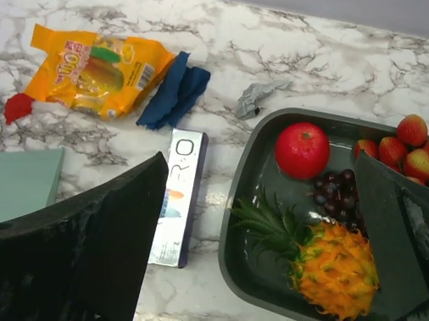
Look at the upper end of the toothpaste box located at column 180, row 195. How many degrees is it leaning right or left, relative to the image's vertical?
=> 12° right
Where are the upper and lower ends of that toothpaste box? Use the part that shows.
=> column 193, row 130 and column 166, row 265
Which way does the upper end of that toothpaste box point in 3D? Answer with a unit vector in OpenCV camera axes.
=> x=0.17, y=-0.97, z=0.16
